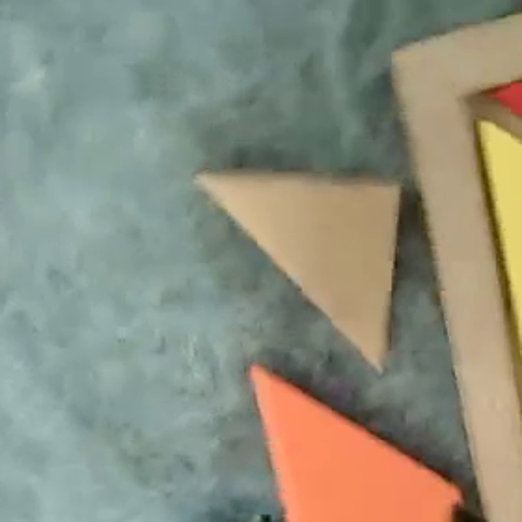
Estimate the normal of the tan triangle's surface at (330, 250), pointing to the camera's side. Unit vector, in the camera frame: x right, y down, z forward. x=0.03, y=0.25, z=-0.97
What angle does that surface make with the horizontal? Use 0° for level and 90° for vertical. 7°
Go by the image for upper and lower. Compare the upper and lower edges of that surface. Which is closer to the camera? Upper
